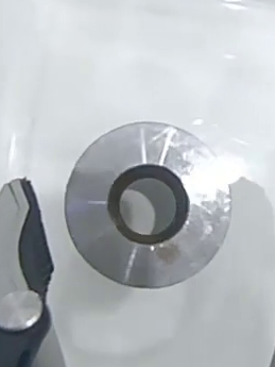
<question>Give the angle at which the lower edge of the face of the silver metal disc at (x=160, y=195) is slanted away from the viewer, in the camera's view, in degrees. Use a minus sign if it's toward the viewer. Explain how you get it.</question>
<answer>Normal (right, down, forward): x=-0.02, y=-0.04, z=-1.00
Result: -1</answer>
